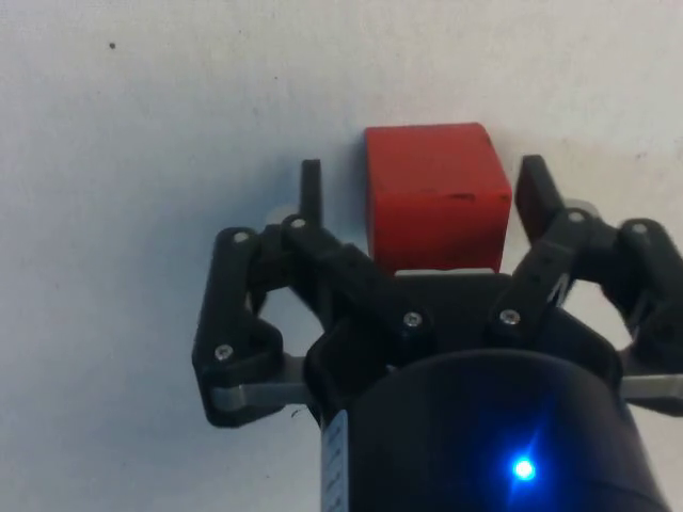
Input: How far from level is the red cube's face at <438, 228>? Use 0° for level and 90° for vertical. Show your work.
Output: Normal (right, down, forward): [0.02, 0.57, -0.82]
Up: [0.02, 0.62, -0.78]
Result: 4°.
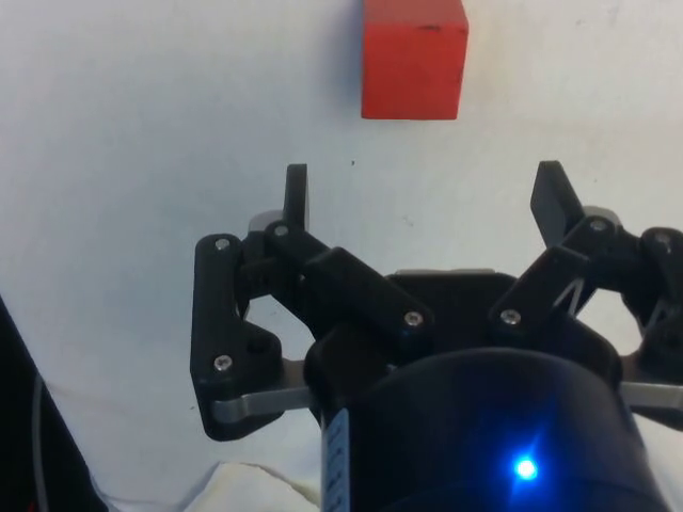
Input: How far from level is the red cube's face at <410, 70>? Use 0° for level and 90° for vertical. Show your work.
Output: Normal (right, down, forward): [-0.03, 0.65, -0.76]
Up: [-0.03, 0.66, -0.75]
Result: 1°.
